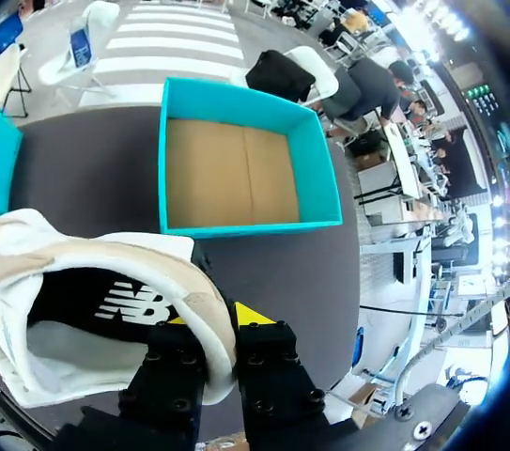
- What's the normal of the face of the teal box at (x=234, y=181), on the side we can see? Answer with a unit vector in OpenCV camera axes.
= x=0.48, y=-0.11, z=-0.87
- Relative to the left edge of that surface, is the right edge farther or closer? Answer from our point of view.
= farther
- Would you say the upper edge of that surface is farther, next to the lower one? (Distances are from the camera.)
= yes
